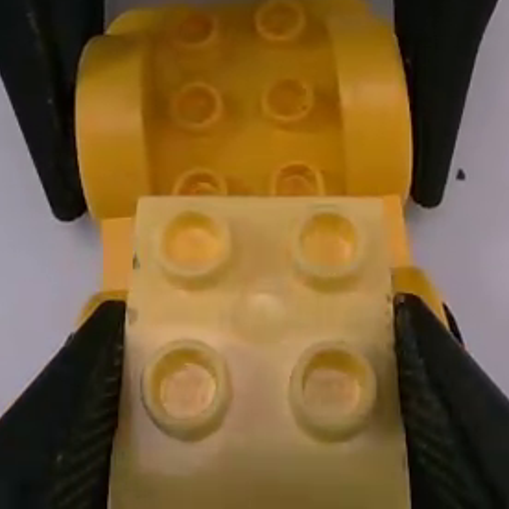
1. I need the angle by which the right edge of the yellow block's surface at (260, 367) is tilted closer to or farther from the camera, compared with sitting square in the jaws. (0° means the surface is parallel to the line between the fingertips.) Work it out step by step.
Normal (right, down, forward): [-0.03, -0.26, -0.97]
Line between the fingertips: [1.00, -0.01, -0.01]
Result: 1 degree closer to the camera
